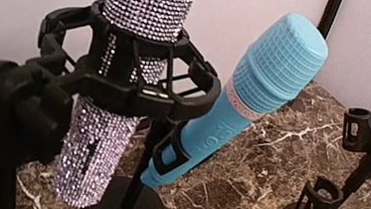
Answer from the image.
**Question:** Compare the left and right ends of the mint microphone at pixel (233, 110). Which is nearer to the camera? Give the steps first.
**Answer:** Ends: right (316, 28); left (144, 183)
Axis, left to right (right, down, forward): x=0.50, y=-0.52, z=-0.69
Result: right

